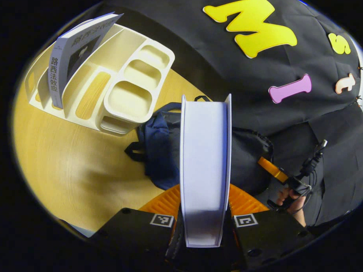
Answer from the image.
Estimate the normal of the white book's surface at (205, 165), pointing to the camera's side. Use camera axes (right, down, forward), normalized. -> (-0.15, -0.08, -0.98)
